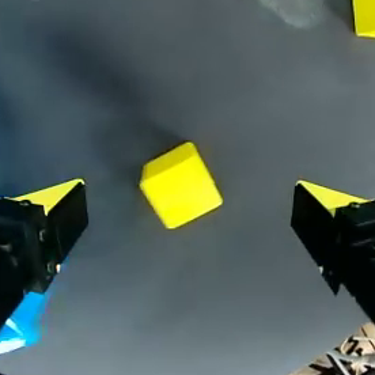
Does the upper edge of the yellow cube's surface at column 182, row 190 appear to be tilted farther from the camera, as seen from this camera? No.
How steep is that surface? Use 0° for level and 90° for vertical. 4°.
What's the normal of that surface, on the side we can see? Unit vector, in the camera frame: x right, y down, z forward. (0.10, 0.31, -0.95)
